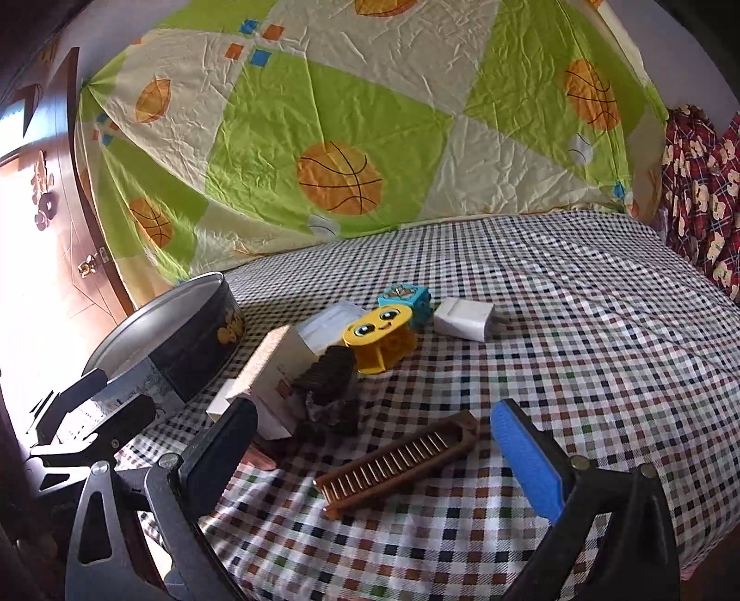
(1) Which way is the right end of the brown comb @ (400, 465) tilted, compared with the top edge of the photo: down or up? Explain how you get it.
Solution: Ends: right (479, 421); left (318, 500)
Result: Up
